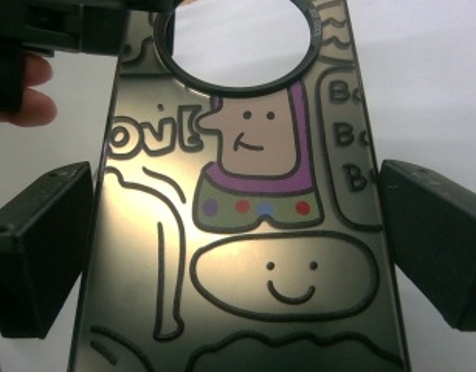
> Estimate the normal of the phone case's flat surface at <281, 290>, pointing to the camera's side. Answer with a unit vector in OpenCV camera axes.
x=0.06, y=-0.18, z=-0.98
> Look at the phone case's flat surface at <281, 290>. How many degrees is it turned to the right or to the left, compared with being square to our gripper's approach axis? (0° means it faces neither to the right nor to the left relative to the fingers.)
To the left by 2°
